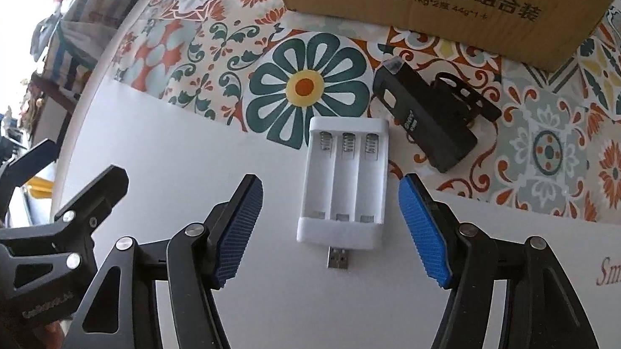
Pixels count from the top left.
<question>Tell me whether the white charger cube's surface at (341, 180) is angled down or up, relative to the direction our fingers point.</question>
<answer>Up.</answer>
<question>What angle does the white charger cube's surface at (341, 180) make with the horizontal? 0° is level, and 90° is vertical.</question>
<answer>6°.</answer>
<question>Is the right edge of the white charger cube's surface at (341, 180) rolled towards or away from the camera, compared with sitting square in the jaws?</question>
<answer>Towards.</answer>
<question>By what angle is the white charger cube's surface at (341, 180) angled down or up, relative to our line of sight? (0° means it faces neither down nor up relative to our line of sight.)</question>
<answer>4° up.</answer>
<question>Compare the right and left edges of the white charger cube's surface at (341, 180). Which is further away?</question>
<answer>Left.</answer>
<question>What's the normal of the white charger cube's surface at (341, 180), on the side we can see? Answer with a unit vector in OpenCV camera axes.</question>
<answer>x=-0.29, y=-0.09, z=-0.95</answer>
